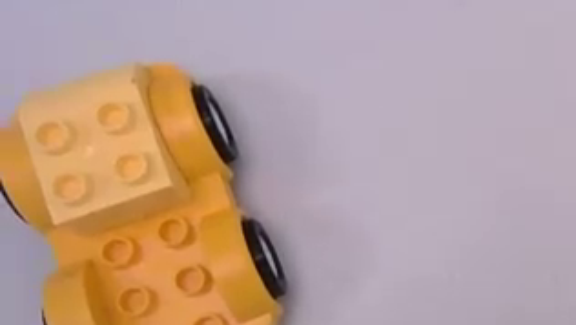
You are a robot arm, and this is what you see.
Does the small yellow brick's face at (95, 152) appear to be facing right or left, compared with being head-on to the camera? left
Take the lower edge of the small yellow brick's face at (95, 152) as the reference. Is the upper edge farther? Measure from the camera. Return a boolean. true
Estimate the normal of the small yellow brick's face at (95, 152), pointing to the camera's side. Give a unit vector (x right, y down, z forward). [-0.16, -0.25, -0.95]
